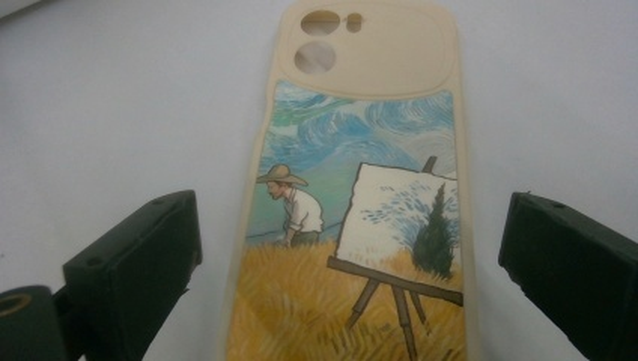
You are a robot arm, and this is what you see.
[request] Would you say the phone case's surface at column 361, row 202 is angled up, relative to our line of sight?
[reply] Yes
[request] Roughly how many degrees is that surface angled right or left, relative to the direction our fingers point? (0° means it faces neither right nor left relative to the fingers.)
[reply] Left by 5 deg
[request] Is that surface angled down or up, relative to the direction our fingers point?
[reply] Up
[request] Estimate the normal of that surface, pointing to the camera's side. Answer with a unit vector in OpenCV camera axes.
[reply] x=-0.05, y=-0.40, z=-0.91
